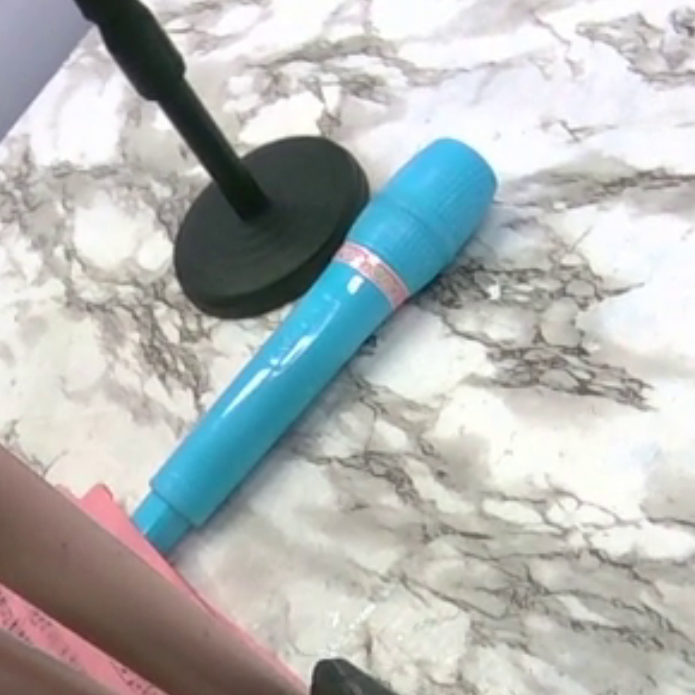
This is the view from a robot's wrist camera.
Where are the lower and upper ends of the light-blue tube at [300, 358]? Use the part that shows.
[144, 537] and [478, 154]
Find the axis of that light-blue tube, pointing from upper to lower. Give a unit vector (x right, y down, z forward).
[-0.65, 0.75, -0.14]
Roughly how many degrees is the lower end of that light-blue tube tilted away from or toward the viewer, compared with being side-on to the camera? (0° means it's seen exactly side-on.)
6° toward
